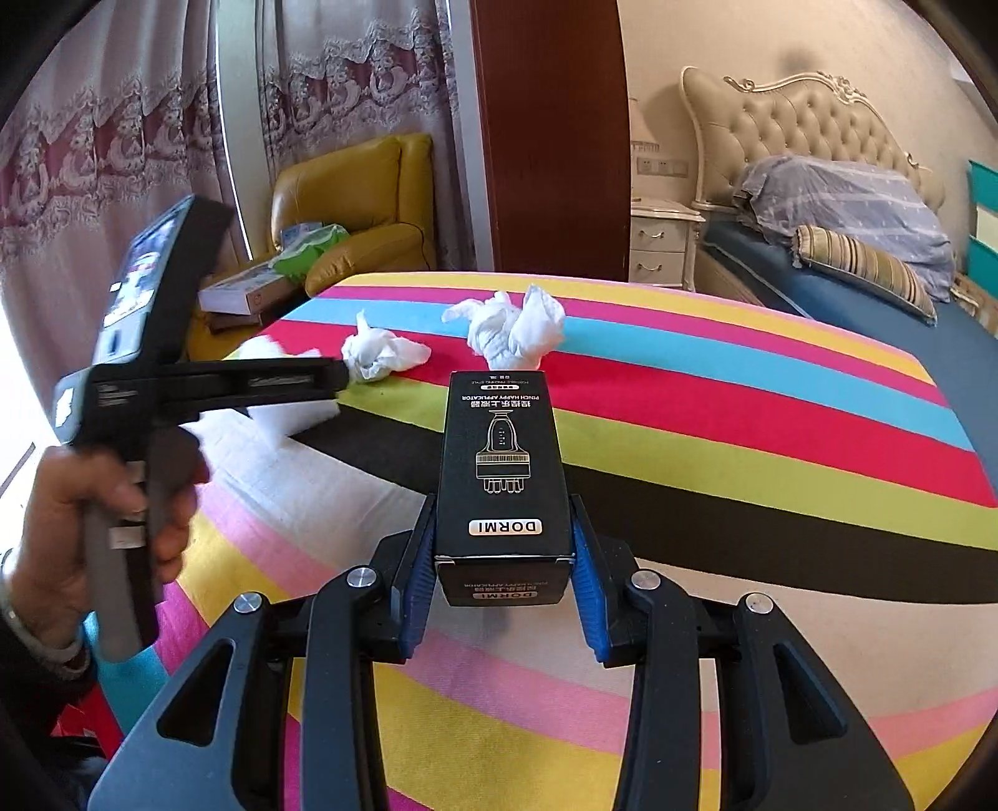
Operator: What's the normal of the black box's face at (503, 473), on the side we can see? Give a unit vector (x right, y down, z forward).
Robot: (0.00, -0.72, -0.69)
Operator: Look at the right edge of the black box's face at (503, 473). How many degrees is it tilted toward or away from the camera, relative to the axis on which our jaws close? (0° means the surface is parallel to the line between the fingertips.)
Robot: 0°.
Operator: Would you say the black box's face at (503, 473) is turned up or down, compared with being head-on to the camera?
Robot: Up.
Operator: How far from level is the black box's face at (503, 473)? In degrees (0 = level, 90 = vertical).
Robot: 9°.
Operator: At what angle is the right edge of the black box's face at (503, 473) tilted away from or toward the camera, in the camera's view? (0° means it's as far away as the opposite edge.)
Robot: Away by 1°.
